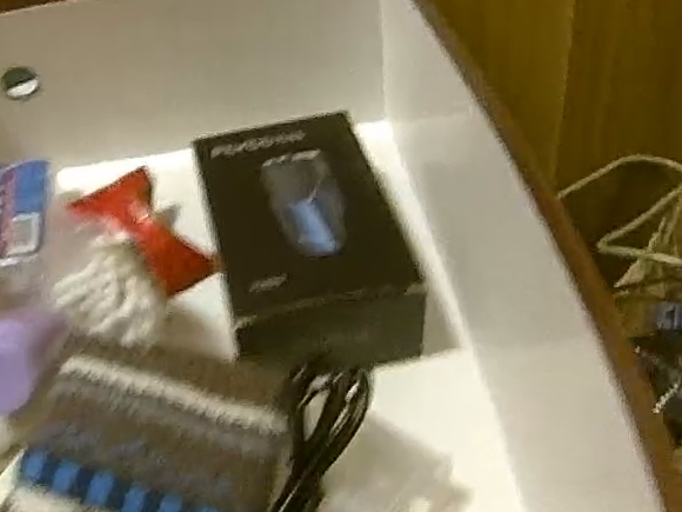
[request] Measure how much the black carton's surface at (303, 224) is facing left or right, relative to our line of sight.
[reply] Left by 5 degrees
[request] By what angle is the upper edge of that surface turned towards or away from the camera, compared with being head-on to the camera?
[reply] Away from the camera by 49 degrees
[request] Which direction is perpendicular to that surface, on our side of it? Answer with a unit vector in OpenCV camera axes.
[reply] x=-0.03, y=-0.73, z=-0.68
